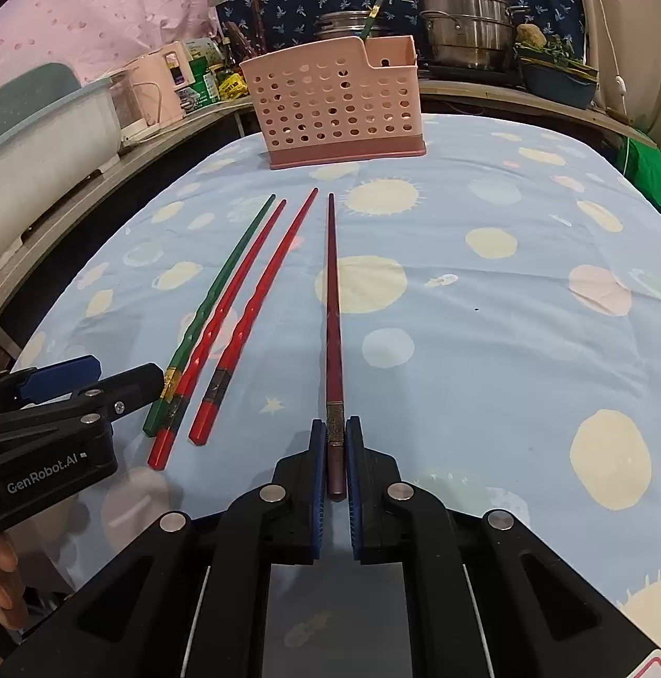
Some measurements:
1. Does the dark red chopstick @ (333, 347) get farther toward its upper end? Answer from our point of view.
Yes
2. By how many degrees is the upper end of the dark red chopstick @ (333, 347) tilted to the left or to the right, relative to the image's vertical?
1 deg left
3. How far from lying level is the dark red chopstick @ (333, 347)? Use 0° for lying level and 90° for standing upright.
3 deg
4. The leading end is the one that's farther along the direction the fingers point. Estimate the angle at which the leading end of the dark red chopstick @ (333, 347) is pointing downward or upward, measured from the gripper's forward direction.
34 deg up
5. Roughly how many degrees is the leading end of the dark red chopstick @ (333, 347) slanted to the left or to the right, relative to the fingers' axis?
2 deg left
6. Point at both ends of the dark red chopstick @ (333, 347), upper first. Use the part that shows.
(330, 193) and (337, 502)
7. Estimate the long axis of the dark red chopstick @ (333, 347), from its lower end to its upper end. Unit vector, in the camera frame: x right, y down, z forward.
(-0.01, -0.73, 0.68)
